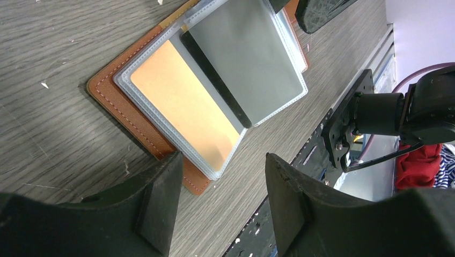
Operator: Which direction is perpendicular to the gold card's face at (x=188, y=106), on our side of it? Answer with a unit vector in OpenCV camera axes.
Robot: [0.70, 0.05, -0.71]
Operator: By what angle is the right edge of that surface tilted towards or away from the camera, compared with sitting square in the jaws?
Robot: Away from the camera by 45 deg
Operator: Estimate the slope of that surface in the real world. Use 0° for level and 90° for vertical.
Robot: 1 deg
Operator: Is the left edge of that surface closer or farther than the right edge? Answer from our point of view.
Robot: Closer
